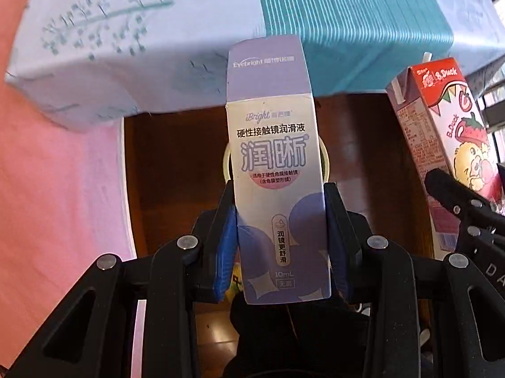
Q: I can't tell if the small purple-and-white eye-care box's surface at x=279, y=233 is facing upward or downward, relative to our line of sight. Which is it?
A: Downward.
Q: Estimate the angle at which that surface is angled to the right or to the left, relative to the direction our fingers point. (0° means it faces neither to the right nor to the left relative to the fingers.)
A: 2° to the left.
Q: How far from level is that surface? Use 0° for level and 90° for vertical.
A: 16°.
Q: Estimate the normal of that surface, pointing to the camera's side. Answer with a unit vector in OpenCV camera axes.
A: [-0.12, 0.12, -0.99]
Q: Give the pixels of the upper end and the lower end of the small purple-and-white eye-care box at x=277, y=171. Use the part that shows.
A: x=267, y=36 and x=287, y=304
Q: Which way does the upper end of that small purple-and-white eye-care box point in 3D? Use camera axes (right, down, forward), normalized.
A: [-0.07, -1.00, -0.03]
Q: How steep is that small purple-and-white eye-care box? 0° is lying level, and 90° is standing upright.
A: 3°.
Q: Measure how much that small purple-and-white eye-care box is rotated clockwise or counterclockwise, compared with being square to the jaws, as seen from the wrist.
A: 5° counterclockwise.
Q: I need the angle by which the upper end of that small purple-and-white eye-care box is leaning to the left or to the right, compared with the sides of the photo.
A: 4° to the left.
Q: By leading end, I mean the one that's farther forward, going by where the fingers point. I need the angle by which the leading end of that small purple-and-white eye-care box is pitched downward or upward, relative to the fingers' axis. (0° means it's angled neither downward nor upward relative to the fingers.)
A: 63° upward.
